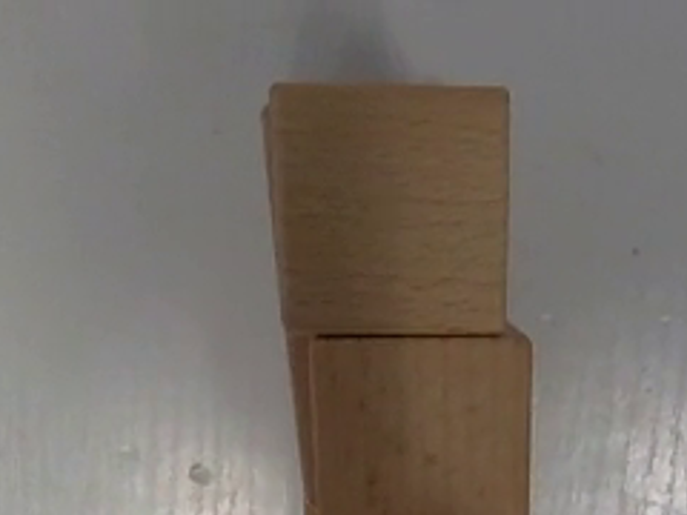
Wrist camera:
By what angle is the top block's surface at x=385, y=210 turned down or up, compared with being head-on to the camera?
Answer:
Down by 2 degrees
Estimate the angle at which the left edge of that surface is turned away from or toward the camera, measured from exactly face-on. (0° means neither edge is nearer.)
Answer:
0 degrees
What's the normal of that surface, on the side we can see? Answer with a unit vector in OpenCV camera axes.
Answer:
[-0.03, 0.07, -1.00]
